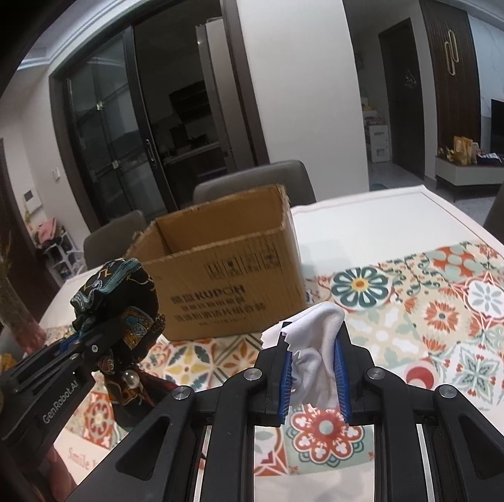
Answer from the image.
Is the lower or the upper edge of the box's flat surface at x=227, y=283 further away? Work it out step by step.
Normal (right, down, forward): (-0.09, 0.56, -0.82)
Result: The lower edge
